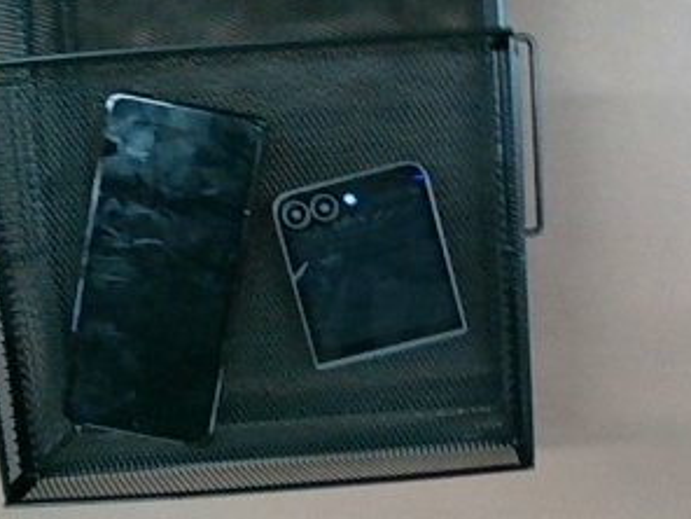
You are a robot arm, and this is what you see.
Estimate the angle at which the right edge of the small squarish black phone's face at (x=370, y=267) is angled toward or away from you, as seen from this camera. toward me by 3 degrees
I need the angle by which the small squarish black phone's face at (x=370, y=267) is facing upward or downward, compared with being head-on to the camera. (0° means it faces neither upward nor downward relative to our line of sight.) downward by 7 degrees
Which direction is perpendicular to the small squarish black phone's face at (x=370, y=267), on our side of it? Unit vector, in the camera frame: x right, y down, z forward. x=-0.08, y=0.12, z=-0.99
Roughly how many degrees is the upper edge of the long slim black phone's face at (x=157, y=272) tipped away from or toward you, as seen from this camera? toward me by 8 degrees
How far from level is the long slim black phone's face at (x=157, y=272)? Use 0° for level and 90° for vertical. 2 degrees
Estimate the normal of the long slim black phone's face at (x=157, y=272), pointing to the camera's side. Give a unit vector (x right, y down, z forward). x=-0.06, y=0.12, z=-0.99
